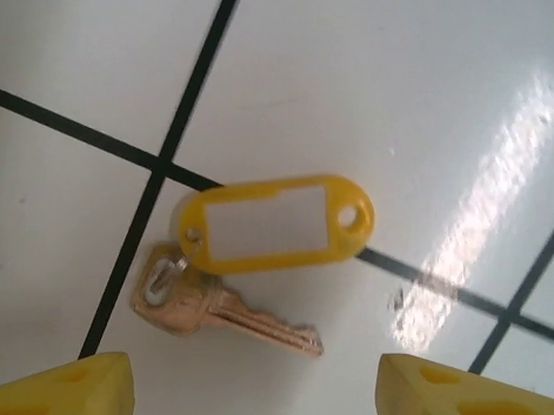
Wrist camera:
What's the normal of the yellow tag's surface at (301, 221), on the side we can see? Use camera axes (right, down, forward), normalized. (0.05, 0.22, -0.97)
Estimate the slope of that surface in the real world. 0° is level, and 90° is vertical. 1 degree.
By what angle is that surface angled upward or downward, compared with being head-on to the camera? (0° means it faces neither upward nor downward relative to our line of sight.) Down by 14 degrees.
